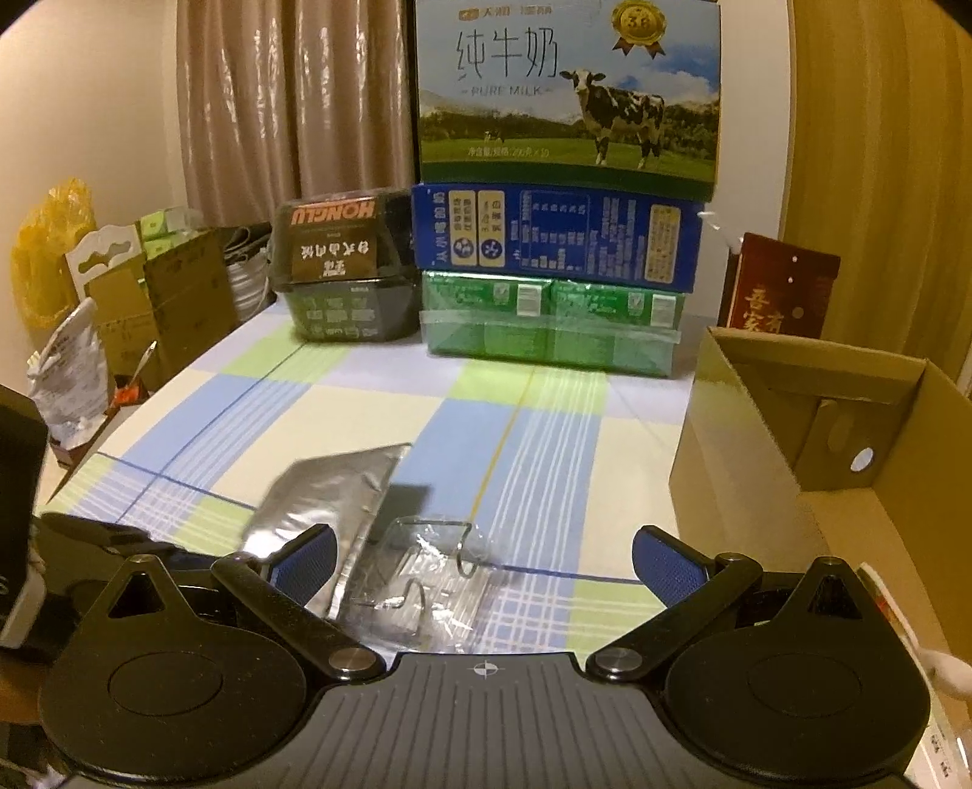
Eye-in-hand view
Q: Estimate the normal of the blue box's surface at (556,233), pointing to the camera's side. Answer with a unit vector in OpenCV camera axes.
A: (-0.24, 0.52, -0.82)
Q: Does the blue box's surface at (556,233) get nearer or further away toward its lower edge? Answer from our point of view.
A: further away
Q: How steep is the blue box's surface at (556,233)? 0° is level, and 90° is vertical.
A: 89 degrees
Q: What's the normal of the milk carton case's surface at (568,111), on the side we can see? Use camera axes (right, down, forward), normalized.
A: (-0.26, 0.53, -0.80)
